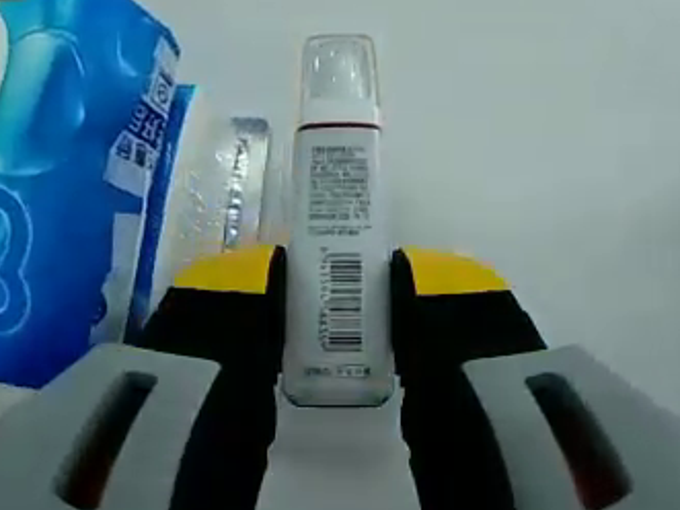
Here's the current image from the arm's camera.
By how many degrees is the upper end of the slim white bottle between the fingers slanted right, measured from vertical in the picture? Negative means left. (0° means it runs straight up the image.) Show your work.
Ends: upper (x=341, y=35); lower (x=332, y=408)
Result: 1
